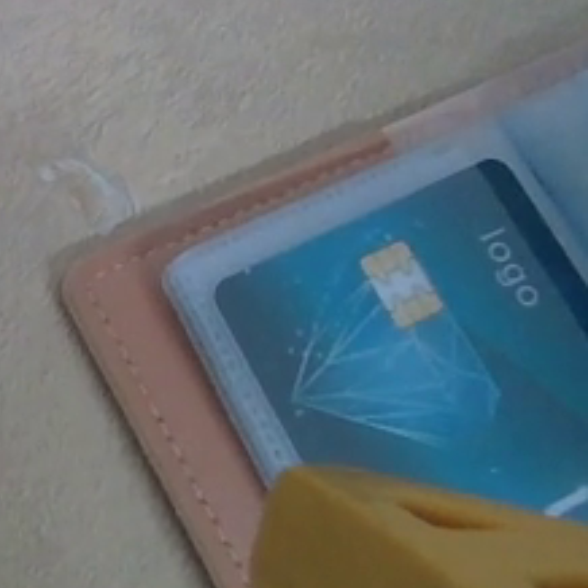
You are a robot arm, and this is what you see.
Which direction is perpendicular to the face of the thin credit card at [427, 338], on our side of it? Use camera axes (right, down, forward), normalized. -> x=0.50, y=-0.18, z=-0.85
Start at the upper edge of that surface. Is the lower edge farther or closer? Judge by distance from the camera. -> Closer.
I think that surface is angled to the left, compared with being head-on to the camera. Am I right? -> No.
